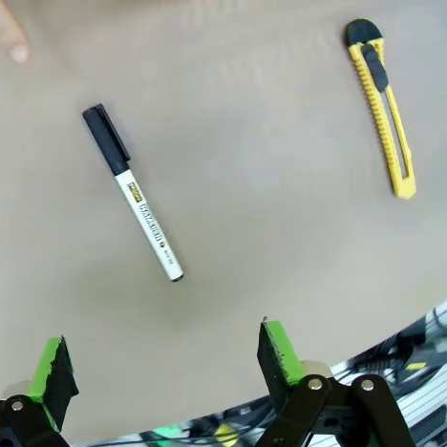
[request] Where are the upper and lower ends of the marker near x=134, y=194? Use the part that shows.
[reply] x=90, y=107 and x=178, y=280
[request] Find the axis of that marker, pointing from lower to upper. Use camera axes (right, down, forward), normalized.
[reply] [-0.39, -0.88, -0.28]
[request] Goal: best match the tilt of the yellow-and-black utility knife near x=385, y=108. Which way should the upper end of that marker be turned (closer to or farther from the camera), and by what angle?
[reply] turn it closer to the camera by 1°
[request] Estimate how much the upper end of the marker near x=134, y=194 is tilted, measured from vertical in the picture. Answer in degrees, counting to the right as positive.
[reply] -27
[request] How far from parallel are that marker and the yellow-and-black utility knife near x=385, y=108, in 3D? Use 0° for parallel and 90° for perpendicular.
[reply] 5°
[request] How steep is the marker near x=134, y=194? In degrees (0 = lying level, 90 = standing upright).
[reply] 2°
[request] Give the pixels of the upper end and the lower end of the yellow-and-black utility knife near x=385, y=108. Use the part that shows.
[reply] x=353, y=20 and x=406, y=199
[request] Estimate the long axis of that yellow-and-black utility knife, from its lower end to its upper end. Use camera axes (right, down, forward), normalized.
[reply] [-0.32, -0.91, -0.28]
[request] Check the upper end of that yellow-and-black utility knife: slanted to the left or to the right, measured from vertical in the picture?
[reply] to the left
